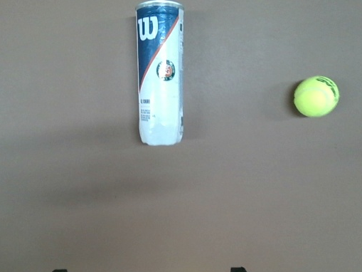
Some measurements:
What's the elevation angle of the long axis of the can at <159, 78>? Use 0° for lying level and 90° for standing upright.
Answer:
1 degree
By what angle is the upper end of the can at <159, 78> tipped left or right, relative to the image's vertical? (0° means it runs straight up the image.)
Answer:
2 degrees left
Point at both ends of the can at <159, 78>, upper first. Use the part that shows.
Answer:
<157, 0> and <161, 145>
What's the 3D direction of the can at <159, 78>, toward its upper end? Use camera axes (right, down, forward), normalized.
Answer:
x=-0.02, y=-0.99, z=-0.16
